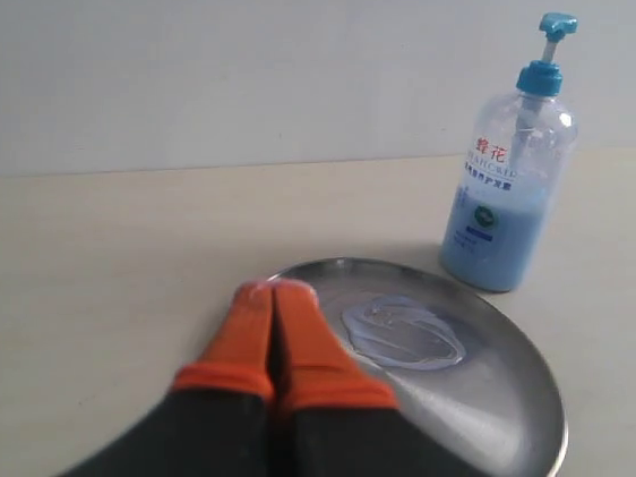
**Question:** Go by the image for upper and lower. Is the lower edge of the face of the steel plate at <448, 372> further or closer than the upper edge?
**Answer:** Closer

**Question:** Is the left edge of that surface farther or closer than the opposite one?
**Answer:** Closer

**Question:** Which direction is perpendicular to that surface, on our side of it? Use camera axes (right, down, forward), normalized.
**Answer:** [0.10, -0.82, -0.56]

